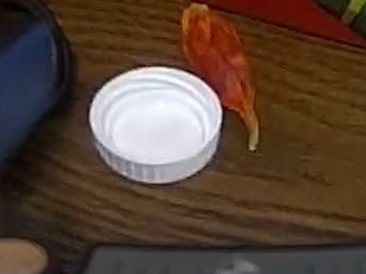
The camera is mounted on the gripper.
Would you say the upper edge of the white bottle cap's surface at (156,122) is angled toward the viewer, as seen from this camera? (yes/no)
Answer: No.
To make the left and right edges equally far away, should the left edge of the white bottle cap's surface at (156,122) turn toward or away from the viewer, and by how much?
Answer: Turn it 2° toward the viewer.
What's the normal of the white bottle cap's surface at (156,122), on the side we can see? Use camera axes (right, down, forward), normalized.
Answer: x=-0.01, y=-0.55, z=-0.84
